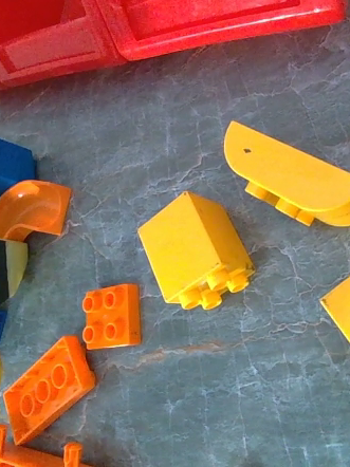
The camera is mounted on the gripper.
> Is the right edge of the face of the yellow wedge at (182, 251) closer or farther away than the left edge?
Closer
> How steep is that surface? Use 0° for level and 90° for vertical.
1°
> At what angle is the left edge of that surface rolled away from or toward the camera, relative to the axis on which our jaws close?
32° away from the camera
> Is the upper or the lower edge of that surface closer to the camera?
The lower edge
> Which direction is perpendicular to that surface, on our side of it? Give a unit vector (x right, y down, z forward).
[-0.59, -0.16, -0.79]
